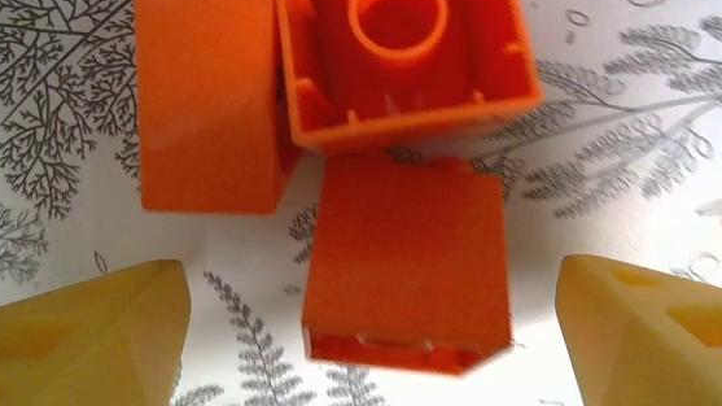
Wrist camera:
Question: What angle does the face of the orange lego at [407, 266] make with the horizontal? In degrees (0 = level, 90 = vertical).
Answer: 39 degrees

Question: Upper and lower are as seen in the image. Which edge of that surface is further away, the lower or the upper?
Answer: the upper edge

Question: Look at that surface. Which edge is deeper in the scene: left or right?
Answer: the right edge

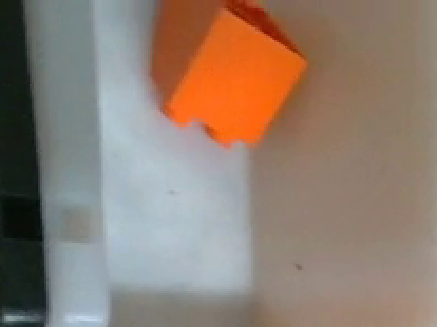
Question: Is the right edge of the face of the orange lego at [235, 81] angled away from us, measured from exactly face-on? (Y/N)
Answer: Y

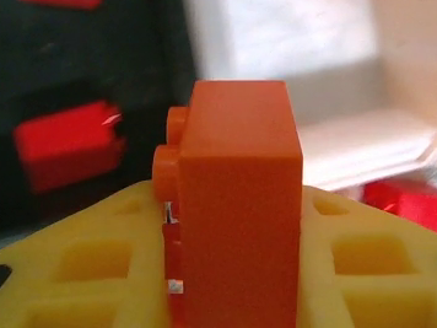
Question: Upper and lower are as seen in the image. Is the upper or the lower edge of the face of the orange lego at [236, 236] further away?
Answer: the lower edge

